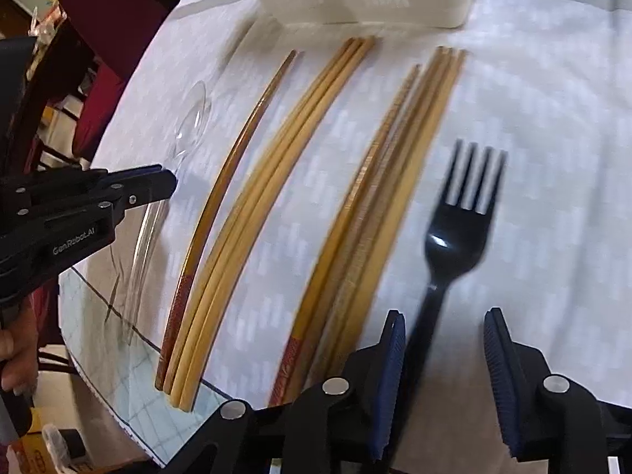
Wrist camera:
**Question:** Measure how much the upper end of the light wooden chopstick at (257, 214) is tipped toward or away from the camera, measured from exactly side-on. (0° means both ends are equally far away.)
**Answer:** Toward the camera by 6°

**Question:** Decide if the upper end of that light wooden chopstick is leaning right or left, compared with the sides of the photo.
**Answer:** Right

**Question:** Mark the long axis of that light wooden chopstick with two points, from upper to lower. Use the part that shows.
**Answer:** (373, 37) and (183, 409)

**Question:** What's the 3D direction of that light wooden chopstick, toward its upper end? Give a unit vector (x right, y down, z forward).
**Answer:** x=0.48, y=-0.88, z=-0.05

